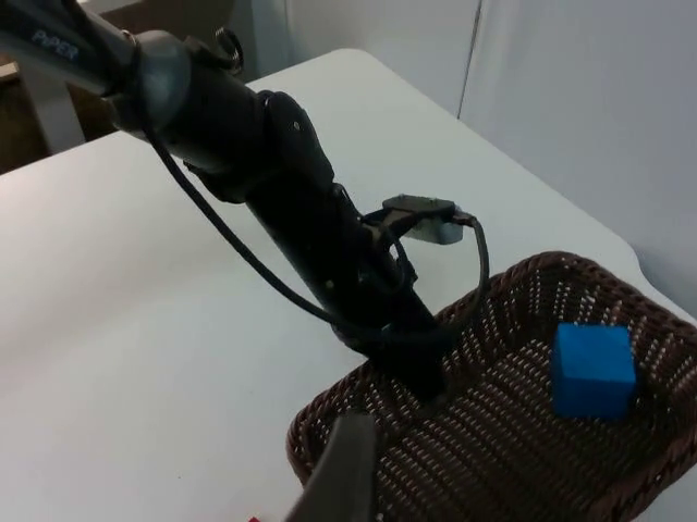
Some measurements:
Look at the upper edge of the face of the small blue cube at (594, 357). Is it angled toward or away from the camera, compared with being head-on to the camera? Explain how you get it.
Normal (right, down, forward): (-0.05, -0.65, -0.76)
Result: Away.
